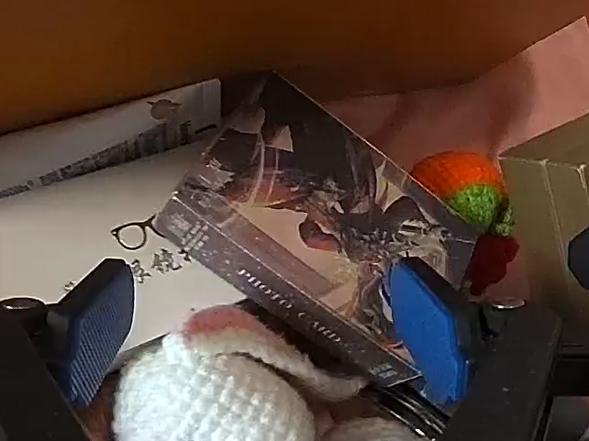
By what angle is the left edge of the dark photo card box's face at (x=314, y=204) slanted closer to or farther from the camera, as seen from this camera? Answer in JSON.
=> {"direction": "closer", "degrees": 29}
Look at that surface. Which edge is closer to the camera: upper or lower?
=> Lower
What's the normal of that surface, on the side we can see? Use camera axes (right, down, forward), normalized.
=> (0.42, -0.37, -0.83)
